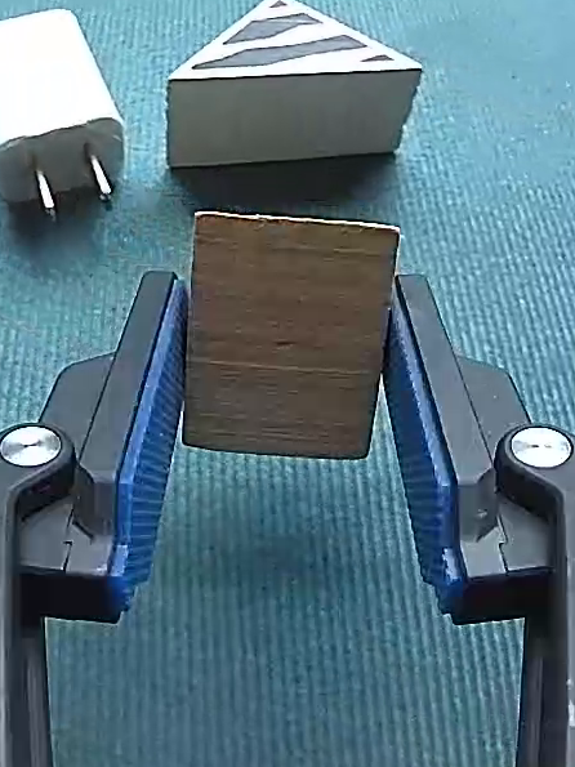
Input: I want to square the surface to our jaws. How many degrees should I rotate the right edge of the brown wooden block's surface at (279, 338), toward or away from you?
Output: turn it away from me by 2°
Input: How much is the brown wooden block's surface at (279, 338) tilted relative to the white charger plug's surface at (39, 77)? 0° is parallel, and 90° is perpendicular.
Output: 52°
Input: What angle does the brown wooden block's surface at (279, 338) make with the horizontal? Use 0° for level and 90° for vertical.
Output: 51°
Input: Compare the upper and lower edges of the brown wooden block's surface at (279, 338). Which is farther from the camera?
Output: the lower edge
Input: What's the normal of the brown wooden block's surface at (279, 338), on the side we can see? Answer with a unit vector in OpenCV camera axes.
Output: x=-0.01, y=0.43, z=-0.90
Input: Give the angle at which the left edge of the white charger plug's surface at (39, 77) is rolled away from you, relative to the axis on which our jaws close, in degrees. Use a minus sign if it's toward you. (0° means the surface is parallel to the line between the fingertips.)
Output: -4
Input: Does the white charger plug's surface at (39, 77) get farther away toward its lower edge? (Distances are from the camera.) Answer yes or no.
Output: no
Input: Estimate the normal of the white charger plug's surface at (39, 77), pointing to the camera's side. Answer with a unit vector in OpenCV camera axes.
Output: x=0.09, y=-0.44, z=-0.89
